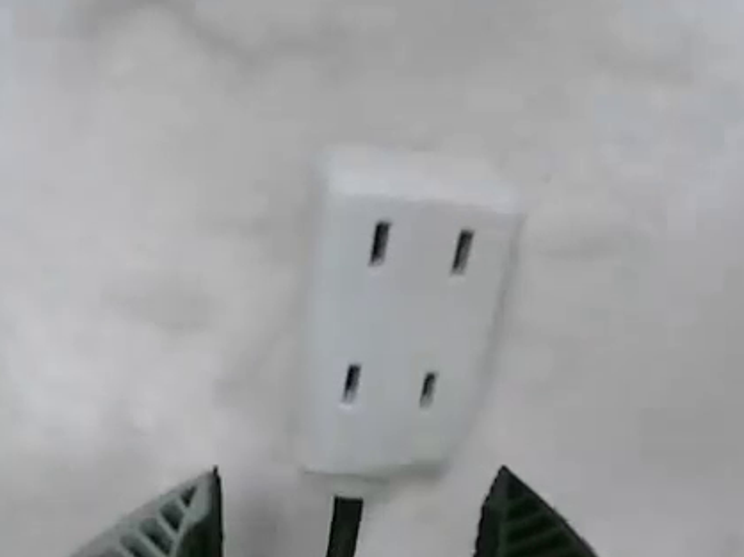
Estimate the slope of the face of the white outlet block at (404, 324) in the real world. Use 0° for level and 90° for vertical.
2 degrees
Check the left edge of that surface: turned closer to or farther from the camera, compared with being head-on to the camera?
Closer
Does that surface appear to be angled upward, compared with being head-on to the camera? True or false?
False
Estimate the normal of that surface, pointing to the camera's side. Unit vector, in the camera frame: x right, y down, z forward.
[0.22, 0.38, -0.90]
